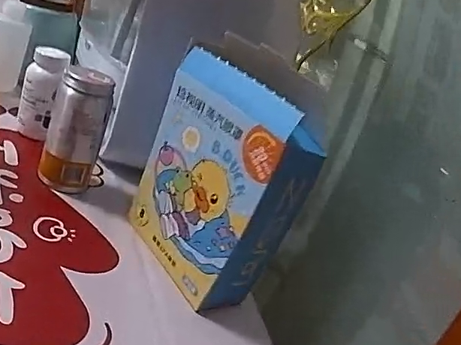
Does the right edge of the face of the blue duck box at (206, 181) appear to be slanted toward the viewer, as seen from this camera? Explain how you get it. Normal (right, down, forward): [-0.62, -0.02, -0.78]
Result: yes
